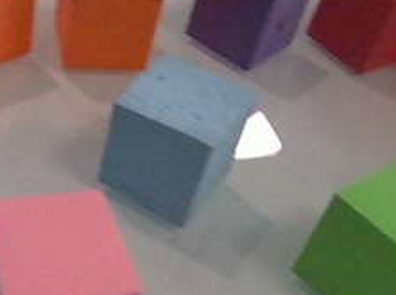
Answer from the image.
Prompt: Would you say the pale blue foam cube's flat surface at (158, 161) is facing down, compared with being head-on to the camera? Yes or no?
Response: Yes

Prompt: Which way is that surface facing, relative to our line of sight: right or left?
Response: Left

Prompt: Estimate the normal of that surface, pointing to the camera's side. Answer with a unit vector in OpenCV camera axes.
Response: [-0.43, 0.47, -0.77]

